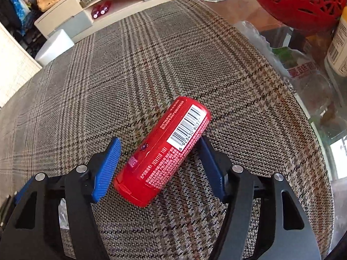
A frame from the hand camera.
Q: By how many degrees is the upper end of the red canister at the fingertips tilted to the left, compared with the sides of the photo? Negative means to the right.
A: -36
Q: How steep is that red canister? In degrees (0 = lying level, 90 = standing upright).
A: 2°
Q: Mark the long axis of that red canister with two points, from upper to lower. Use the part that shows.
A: (197, 101) and (125, 199)
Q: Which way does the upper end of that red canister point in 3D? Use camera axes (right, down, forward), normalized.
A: (0.56, -0.80, 0.20)
